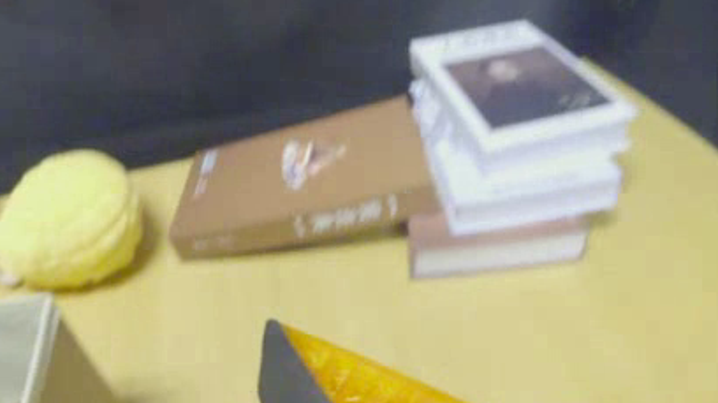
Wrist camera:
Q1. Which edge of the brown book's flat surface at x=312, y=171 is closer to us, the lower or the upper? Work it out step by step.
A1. Normal (right, down, forward): x=-0.24, y=-0.75, z=-0.62
Result: lower

